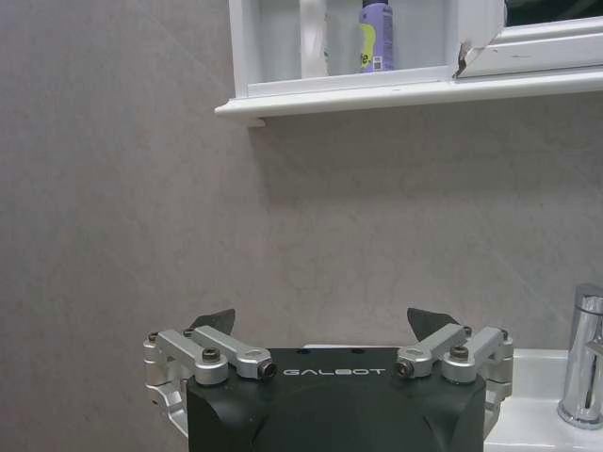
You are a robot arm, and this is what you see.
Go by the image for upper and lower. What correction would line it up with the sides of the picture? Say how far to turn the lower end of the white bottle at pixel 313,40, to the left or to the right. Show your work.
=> Ends: lower 313,77; upper 314,0
Result: turn it 1° right
